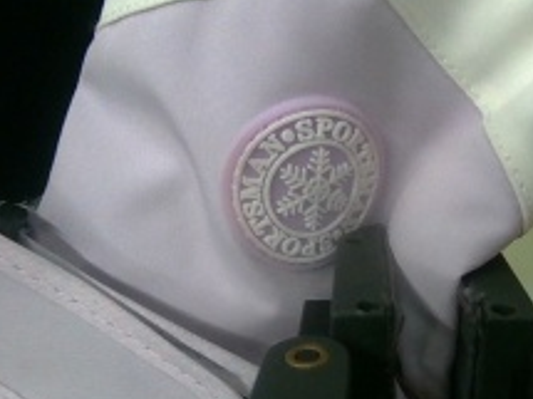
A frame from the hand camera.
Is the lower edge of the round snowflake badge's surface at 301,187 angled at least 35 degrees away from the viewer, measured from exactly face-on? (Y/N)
N
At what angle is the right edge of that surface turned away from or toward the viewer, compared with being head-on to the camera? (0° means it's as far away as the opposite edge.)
7 degrees away
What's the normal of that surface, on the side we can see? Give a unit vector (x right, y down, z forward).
[0.06, 0.28, -0.96]
